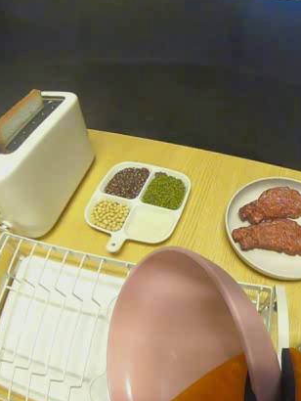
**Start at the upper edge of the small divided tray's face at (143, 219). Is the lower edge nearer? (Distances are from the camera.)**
yep

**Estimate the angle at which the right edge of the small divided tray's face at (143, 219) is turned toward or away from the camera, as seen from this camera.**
9 degrees toward

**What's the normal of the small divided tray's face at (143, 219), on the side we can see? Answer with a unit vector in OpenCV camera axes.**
(-0.10, -0.60, -0.79)

